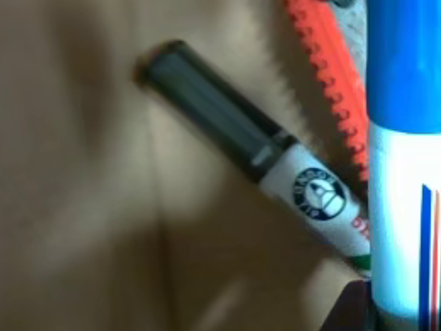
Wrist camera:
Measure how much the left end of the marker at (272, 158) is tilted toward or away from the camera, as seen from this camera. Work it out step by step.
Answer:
Ends: left (155, 52); right (383, 258)
Axis, right to left (right, down, forward): [-0.71, -0.67, 0.18]
Result: Away by 8°.
